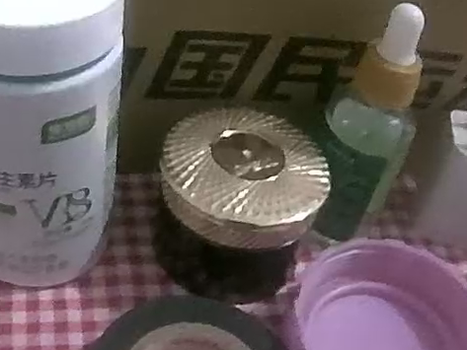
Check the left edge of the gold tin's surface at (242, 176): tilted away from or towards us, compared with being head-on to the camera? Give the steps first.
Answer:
Normal (right, down, forward): (0.26, -0.62, -0.74)
Result: towards us
